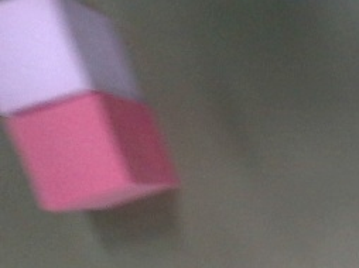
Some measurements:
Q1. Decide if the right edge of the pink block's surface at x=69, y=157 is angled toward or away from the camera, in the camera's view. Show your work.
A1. Normal (right, down, forward): [-0.48, -0.07, -0.88]
Result: toward

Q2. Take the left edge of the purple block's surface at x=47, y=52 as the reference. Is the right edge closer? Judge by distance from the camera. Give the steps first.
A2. Normal (right, down, forward): [-0.47, -0.11, -0.88]
Result: yes

